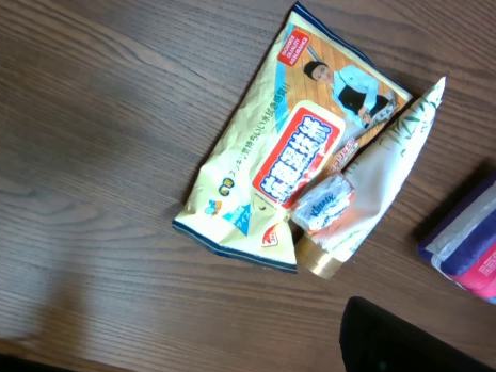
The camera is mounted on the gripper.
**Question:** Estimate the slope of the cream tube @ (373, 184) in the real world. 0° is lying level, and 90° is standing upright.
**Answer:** 6 deg

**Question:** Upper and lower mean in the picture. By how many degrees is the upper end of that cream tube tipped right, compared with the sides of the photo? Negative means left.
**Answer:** 34

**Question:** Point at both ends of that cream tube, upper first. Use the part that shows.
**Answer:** (445, 78) and (313, 273)

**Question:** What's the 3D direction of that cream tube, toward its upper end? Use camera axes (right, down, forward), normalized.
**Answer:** [0.52, -0.86, 0.02]

